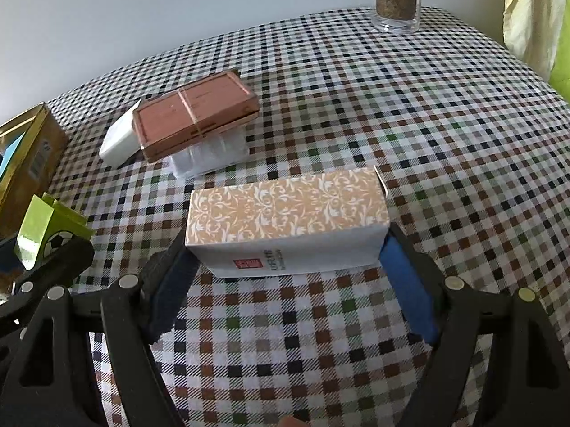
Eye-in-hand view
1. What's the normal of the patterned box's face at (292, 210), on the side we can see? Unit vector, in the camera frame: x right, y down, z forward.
[-0.12, -0.41, -0.90]
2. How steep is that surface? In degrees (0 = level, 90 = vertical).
6°
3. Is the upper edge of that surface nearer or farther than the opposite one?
farther
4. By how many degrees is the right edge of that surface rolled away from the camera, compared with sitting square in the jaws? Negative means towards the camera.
-6
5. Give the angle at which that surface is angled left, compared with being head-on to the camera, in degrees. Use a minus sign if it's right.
6
